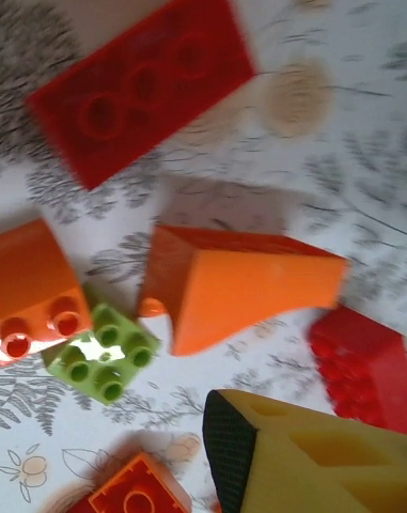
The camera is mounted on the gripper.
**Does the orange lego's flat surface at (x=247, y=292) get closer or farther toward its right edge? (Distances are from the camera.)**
Farther.

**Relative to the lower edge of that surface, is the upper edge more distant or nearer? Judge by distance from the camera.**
Nearer.

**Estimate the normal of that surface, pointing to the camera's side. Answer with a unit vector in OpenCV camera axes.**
[0.53, 0.31, -0.79]

